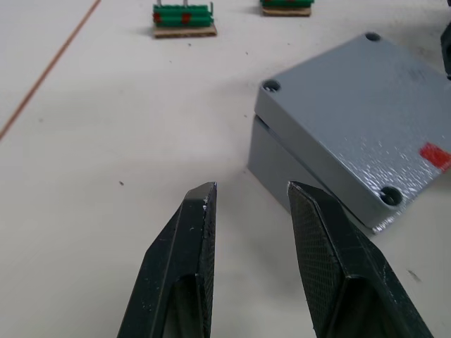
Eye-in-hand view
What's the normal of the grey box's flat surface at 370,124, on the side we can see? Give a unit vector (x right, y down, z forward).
x=0.06, y=-0.51, z=-0.86
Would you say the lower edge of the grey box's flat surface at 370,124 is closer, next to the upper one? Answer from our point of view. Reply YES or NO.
YES
